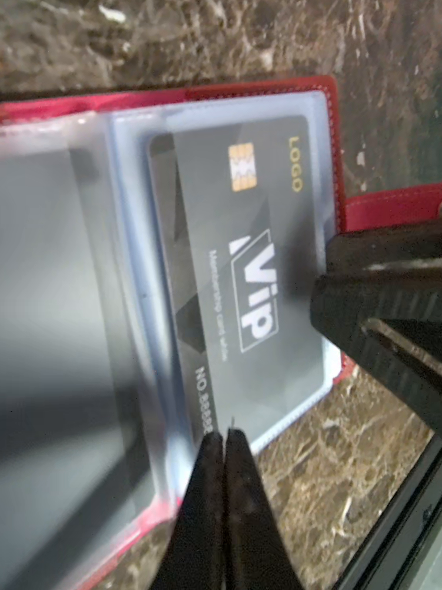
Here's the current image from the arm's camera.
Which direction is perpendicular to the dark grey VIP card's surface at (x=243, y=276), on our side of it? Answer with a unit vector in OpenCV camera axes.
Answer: x=0.61, y=0.20, z=-0.77
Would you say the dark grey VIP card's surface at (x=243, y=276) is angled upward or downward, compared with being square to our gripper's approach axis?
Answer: upward
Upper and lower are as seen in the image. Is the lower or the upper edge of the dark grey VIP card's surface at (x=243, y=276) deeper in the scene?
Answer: the lower edge
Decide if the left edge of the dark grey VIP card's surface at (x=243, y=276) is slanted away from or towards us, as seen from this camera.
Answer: towards us
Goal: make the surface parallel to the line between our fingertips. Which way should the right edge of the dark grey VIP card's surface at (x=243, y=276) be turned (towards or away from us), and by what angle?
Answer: turn it towards us by 37°
